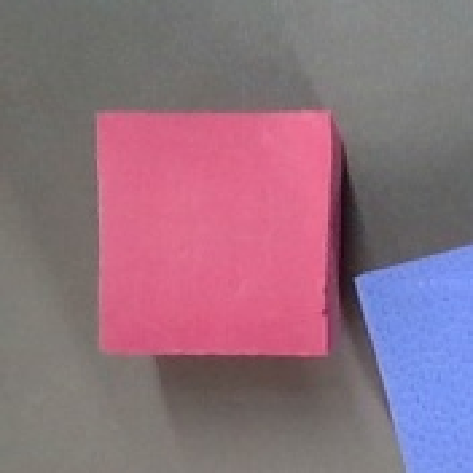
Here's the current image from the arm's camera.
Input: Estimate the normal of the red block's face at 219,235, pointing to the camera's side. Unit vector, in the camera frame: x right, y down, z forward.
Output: (-0.13, -0.03, -0.99)
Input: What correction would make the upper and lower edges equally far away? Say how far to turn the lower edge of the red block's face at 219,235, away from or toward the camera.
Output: turn it 2° away from the camera
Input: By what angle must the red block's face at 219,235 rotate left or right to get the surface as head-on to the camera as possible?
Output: turn it 9° right
